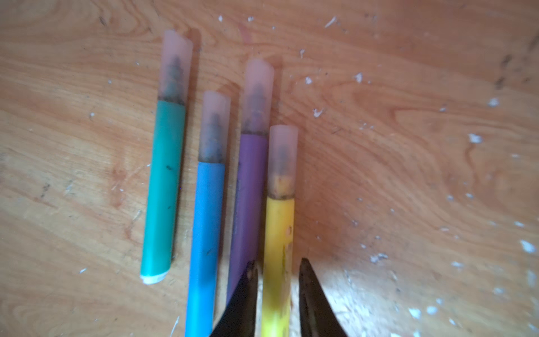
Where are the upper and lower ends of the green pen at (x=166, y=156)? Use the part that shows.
(x=179, y=32) and (x=154, y=283)
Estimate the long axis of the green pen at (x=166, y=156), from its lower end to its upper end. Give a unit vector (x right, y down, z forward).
x=0.12, y=-0.99, z=-0.05
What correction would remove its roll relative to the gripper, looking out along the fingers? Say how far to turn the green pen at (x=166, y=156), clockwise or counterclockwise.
Turn it CCW by 8 deg
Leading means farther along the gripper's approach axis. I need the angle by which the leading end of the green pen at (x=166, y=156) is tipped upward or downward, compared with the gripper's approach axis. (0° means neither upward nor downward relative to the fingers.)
Up by 65 deg
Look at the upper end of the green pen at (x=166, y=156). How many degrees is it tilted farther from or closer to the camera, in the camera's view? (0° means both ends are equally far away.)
Closer by 4 deg
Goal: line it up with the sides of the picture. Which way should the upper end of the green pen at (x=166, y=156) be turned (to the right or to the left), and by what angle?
Turn it left by 6 deg
